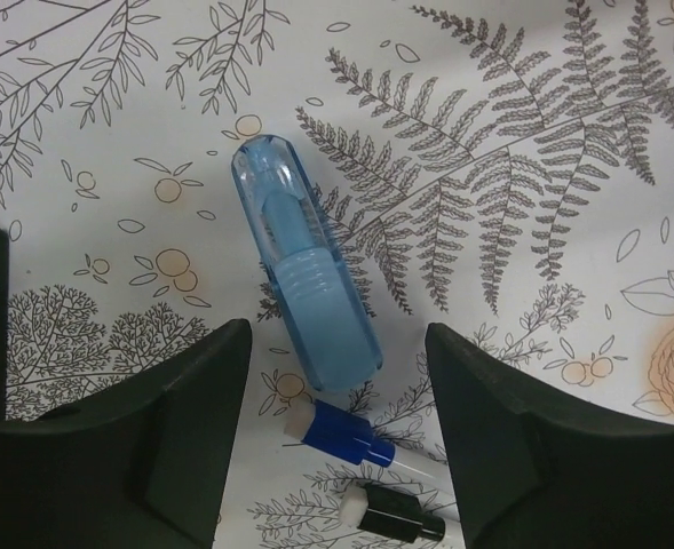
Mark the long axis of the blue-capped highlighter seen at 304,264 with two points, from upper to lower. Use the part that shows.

252,138 and 355,386

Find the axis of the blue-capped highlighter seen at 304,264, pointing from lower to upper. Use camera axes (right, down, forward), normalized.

(-0.36, -0.91, -0.19)

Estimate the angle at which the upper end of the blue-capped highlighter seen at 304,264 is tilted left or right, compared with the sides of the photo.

22 deg left.

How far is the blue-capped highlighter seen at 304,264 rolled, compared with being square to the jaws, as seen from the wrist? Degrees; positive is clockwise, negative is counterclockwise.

-26

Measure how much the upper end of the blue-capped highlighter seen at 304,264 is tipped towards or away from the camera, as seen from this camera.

9 deg towards.

